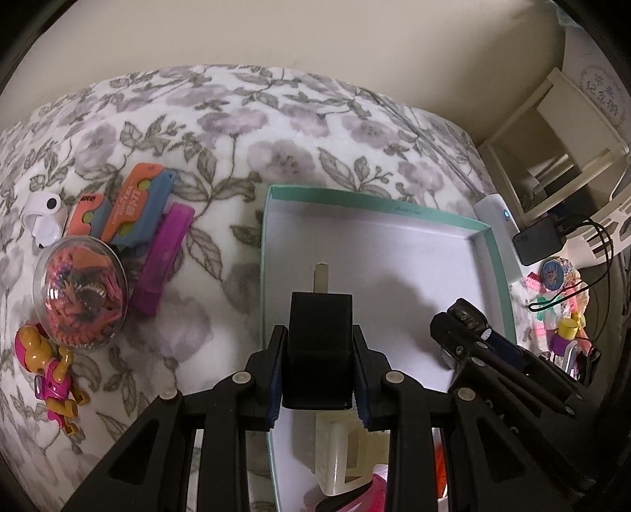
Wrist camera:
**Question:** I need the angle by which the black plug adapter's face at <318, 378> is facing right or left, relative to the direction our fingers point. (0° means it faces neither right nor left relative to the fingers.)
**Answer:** 0 deg

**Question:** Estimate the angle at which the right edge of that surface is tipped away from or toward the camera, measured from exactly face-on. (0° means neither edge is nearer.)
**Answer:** away by 2 deg

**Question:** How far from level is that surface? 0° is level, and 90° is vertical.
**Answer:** 22 deg

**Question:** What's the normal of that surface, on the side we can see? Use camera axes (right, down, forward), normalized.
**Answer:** (0.02, -0.11, -0.99)

